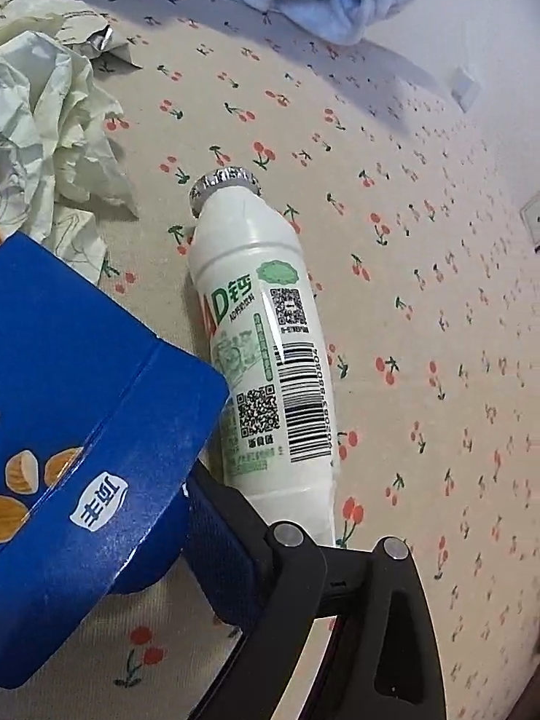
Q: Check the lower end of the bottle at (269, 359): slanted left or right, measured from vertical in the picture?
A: right
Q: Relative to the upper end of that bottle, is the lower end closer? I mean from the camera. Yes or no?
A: yes
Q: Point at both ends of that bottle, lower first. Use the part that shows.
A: (291, 553) and (211, 172)
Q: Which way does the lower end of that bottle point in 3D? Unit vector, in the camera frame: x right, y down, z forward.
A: x=0.23, y=0.94, z=-0.24
